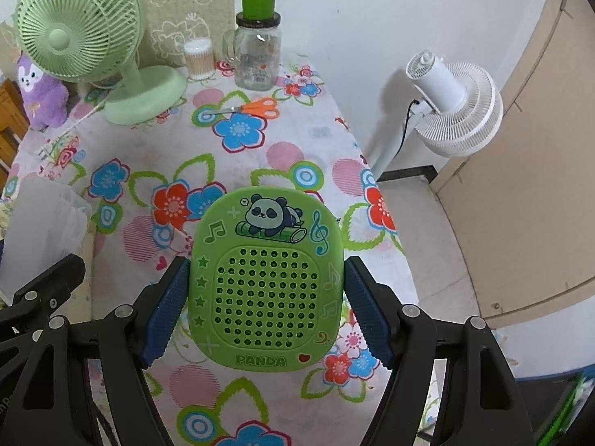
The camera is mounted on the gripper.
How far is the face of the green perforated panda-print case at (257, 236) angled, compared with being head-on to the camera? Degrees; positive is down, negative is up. -8
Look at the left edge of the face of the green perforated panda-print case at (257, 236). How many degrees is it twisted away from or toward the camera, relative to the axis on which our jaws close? 1° toward the camera
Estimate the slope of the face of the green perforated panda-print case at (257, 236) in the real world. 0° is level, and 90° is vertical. 13°
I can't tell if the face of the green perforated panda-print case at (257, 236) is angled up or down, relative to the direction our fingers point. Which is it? up
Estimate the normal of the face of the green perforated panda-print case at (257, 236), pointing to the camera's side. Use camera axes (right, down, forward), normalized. x=0.13, y=-0.19, z=-0.97
